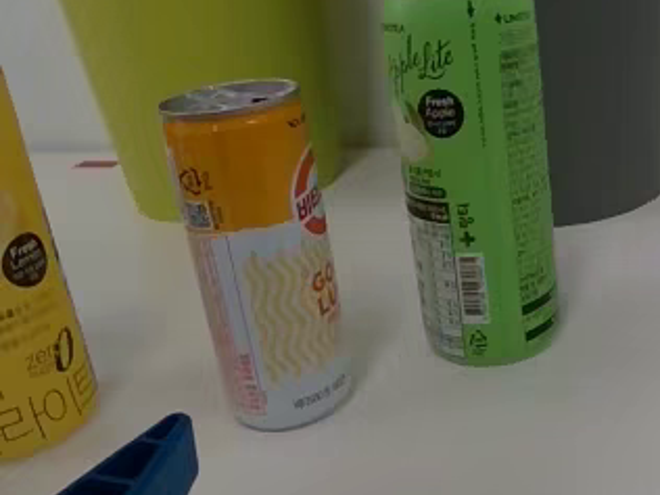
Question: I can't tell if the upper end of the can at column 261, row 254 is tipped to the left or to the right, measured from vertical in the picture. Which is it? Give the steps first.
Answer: Ends: upper column 228, row 82; lower column 294, row 427
Result: to the left

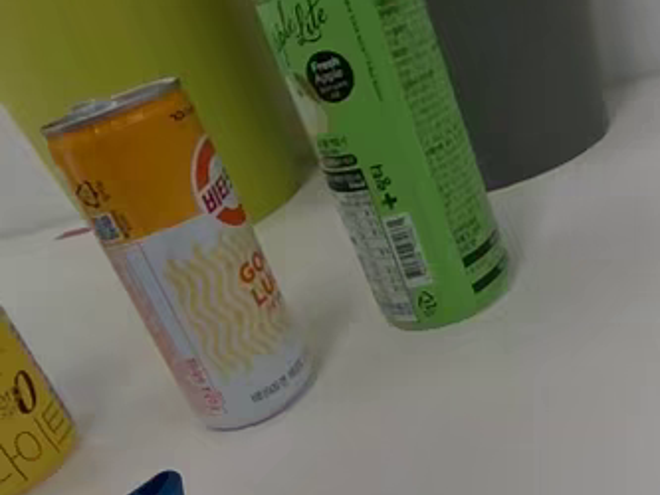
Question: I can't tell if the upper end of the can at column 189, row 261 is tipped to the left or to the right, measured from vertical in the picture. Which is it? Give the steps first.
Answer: Ends: upper column 110, row 93; lower column 264, row 420
Result: to the left

